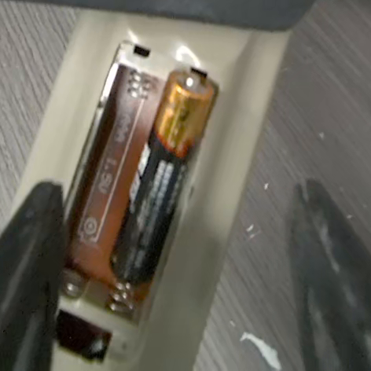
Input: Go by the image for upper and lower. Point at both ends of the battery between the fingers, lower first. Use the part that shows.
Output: (127, 285) and (195, 71)
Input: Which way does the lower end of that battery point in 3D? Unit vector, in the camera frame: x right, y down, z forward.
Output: x=-0.33, y=0.87, z=0.37
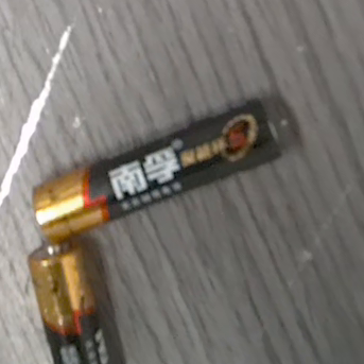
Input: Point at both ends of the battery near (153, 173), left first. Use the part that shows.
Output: (36, 219) and (274, 124)
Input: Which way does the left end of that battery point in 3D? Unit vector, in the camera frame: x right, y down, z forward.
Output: x=-0.92, y=0.35, z=0.15
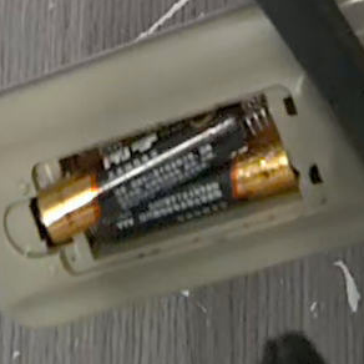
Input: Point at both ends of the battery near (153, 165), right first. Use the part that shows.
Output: (270, 114) and (34, 217)
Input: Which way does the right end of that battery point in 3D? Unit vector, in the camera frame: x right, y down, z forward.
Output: x=0.91, y=-0.36, z=-0.22
